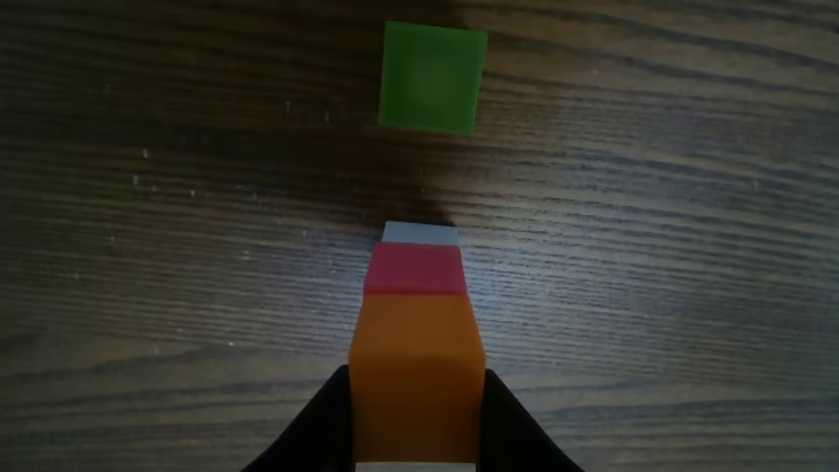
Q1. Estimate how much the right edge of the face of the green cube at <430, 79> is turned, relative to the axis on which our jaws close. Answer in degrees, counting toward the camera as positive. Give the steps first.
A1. Normal (right, down, forward): x=-0.01, y=0.37, z=-0.93
Line between the fingertips: x=1.00, y=0.01, z=-0.04
Result: -2

